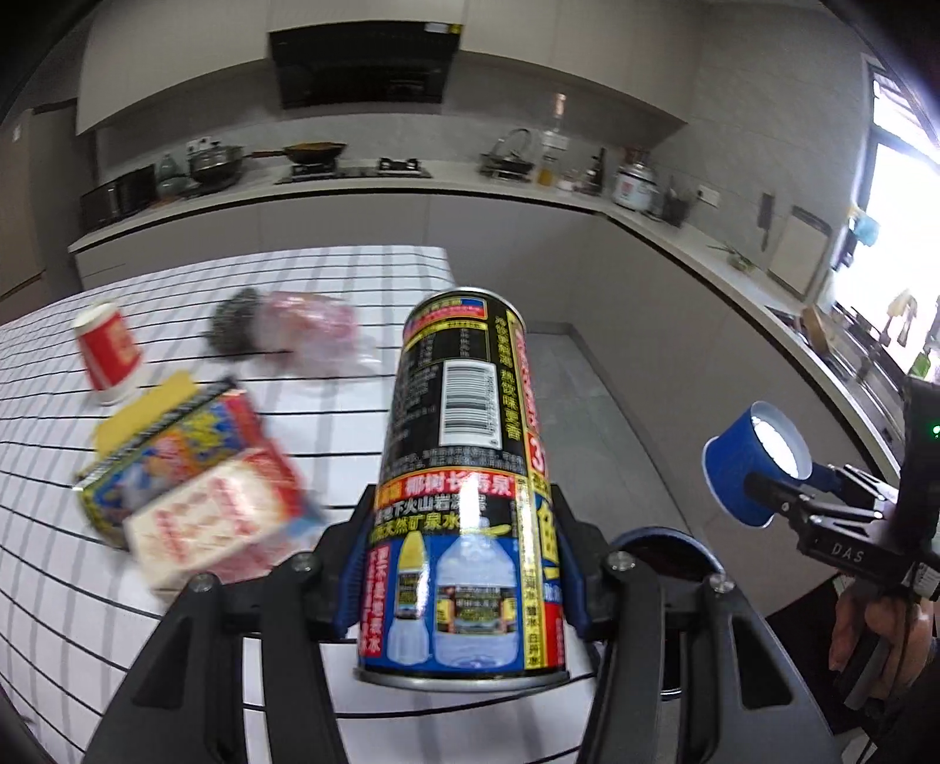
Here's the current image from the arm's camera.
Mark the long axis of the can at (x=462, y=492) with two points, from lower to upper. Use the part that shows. (x=470, y=692) and (x=453, y=288)
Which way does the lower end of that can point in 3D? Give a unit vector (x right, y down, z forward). (0.05, 0.74, -0.67)
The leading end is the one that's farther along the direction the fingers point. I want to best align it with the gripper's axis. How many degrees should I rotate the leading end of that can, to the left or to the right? turn it to the right by 2 degrees
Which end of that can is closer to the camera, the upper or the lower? the lower end
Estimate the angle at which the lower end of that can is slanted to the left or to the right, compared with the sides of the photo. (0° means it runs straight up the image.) to the right by 2 degrees
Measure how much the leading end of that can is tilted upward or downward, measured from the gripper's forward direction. upward by 36 degrees
